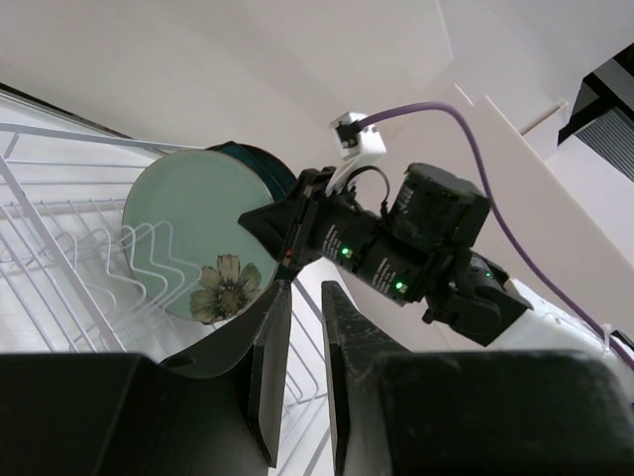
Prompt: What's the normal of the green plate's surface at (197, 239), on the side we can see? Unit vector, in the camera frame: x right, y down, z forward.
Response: (-0.12, 0.07, -0.99)

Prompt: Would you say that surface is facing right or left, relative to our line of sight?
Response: Left

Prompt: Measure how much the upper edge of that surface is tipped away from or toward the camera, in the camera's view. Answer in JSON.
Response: {"direction": "toward", "degrees": 5}

